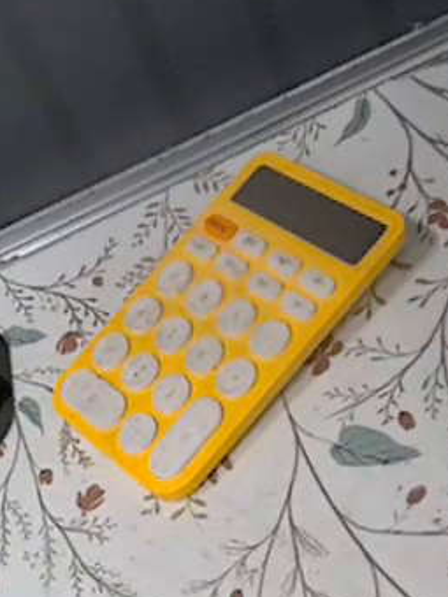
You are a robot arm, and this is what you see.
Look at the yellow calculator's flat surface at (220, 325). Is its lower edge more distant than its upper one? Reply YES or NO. NO
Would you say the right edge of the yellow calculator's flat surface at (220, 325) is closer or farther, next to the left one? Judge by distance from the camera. closer
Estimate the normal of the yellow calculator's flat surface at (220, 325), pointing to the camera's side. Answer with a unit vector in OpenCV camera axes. [-0.37, -0.59, -0.72]
